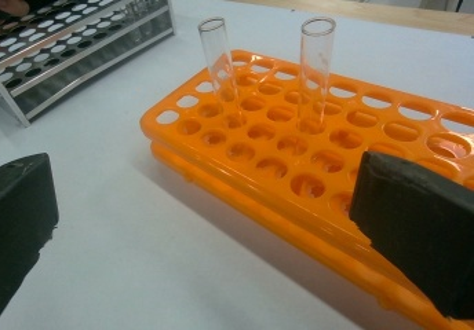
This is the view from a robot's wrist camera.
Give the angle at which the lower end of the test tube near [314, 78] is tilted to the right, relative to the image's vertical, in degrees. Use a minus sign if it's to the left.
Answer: -5
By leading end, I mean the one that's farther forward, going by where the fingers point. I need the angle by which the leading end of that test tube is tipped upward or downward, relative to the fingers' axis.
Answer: Down by 55°
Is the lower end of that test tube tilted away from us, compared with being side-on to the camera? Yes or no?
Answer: Yes
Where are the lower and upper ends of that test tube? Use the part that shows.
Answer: [309, 134] and [320, 17]
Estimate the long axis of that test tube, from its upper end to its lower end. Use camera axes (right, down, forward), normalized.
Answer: (0.12, 0.58, 0.80)
